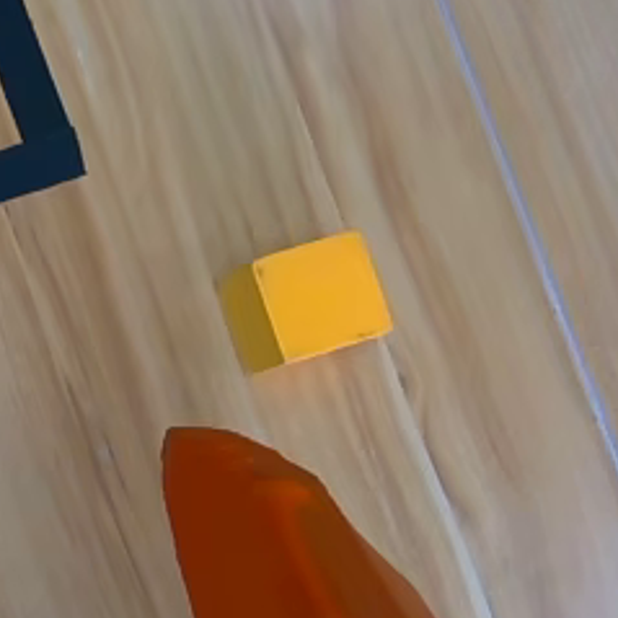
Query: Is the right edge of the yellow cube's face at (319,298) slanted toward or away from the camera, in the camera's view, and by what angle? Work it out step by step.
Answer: Normal (right, down, forward): [0.38, -0.16, -0.91]
Result: away by 23 degrees
